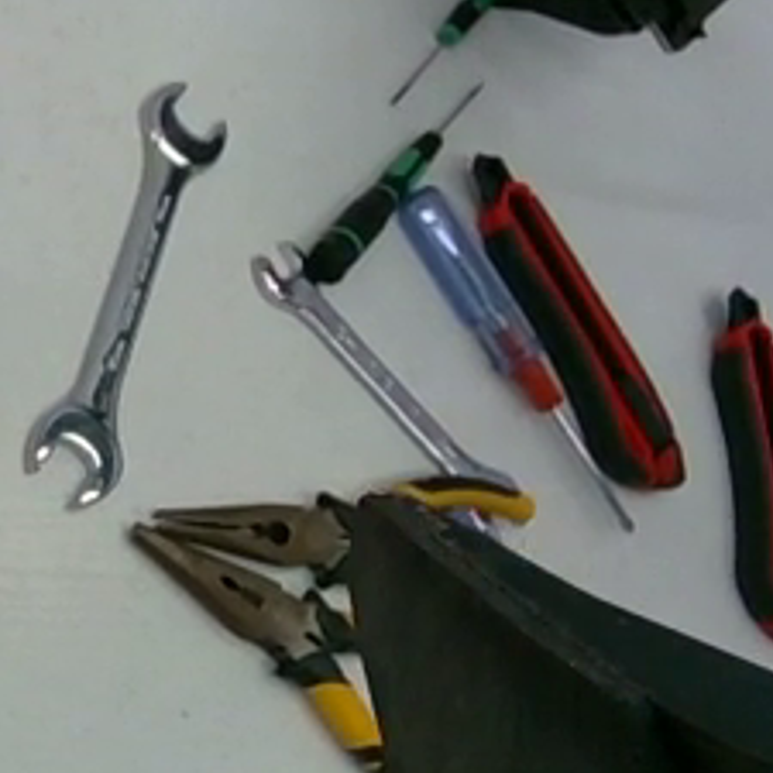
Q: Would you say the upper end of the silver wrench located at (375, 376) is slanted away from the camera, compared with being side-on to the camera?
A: no
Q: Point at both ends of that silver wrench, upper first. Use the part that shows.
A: (260, 255) and (494, 502)
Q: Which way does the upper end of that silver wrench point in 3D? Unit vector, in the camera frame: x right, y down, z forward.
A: [-0.64, -0.69, -0.34]
